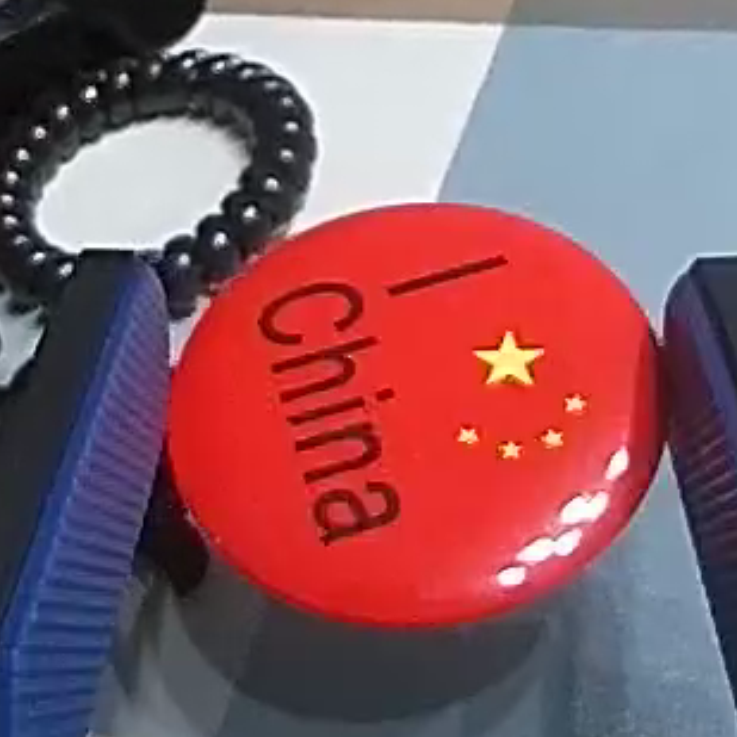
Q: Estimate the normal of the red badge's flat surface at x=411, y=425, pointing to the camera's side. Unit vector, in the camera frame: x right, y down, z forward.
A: x=-0.11, y=-0.53, z=-0.84
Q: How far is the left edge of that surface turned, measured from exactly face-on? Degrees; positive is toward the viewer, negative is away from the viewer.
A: -6
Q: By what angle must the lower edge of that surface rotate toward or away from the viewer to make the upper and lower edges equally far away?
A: Turn it 30 deg away from the viewer.
